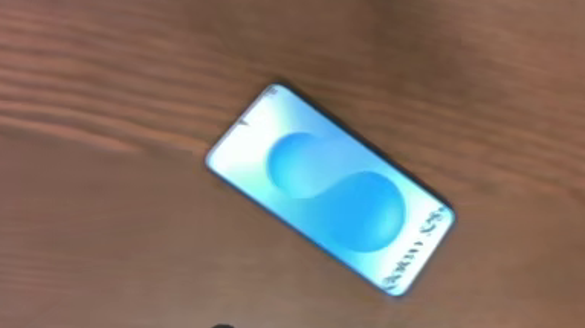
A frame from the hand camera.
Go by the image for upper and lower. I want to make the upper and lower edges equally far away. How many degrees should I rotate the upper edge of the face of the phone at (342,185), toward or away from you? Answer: Turn it 7° toward me
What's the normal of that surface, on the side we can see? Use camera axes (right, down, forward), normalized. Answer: [-0.03, -0.17, -0.99]
